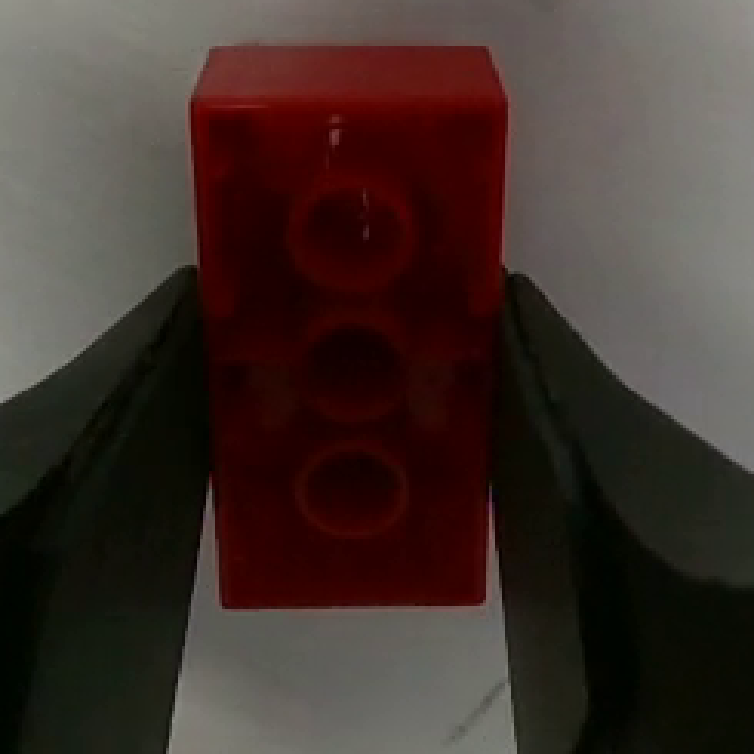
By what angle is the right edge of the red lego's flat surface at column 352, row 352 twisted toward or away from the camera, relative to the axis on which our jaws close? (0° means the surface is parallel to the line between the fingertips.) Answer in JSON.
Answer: {"direction": "away", "degrees": 2}
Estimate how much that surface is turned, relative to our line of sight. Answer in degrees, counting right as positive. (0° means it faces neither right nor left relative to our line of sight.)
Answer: -1
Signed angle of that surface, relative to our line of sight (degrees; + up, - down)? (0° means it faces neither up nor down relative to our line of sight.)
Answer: -28
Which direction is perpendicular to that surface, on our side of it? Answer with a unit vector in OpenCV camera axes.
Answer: [0.00, 0.48, -0.88]
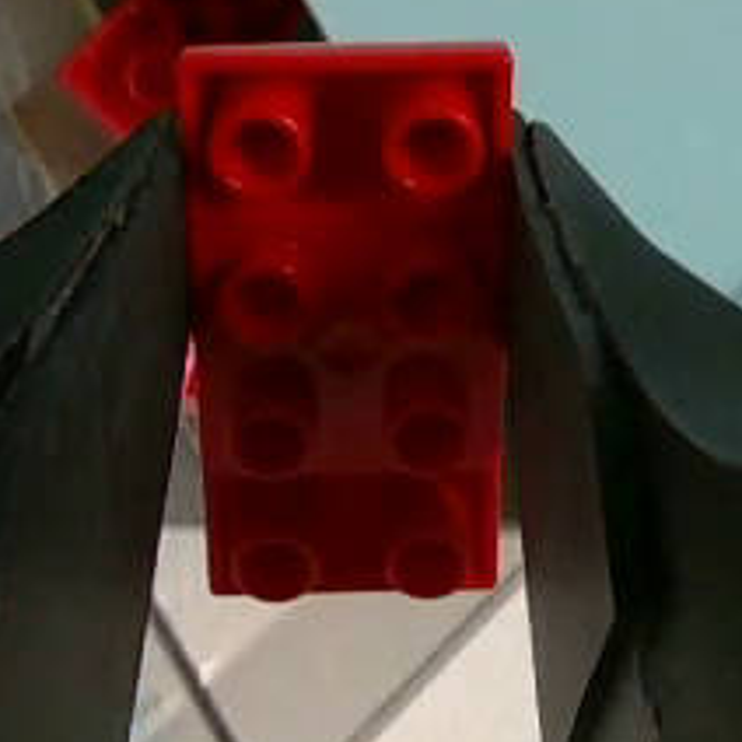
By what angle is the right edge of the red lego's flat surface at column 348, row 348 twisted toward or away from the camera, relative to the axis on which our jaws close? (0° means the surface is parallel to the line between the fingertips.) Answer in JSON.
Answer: {"direction": "none", "degrees": 0}
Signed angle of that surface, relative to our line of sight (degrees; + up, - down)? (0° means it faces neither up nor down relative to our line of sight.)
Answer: -25
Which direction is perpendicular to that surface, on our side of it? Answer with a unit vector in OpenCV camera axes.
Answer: [-0.03, 0.44, -0.90]
